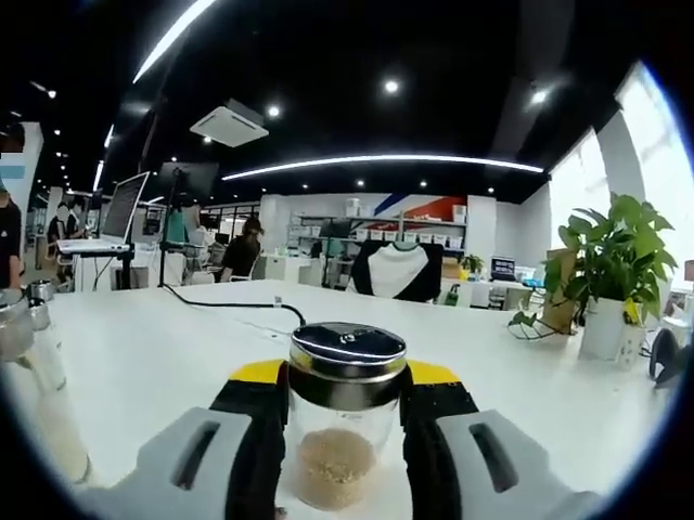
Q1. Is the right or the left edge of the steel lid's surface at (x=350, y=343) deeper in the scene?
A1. The right edge

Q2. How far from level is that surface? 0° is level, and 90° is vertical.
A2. 6°

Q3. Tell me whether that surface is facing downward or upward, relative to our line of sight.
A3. Upward

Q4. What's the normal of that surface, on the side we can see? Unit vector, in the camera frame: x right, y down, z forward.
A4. x=0.11, y=-0.99, z=-0.13

